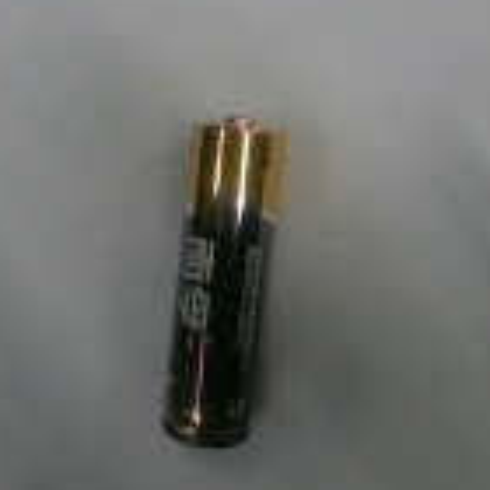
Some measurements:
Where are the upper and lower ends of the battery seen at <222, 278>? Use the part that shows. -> <238, 116> and <204, 447>
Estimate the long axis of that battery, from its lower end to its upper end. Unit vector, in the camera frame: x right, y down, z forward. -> (0.10, -0.99, -0.10)
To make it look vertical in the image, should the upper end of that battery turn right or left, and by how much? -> turn it 6° left
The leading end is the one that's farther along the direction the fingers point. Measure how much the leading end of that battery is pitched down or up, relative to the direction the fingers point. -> 75° up
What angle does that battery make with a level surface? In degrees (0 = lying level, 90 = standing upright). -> 2°
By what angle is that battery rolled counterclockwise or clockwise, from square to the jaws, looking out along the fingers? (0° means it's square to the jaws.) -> 5° clockwise
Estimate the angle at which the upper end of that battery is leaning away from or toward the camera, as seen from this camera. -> 9° toward
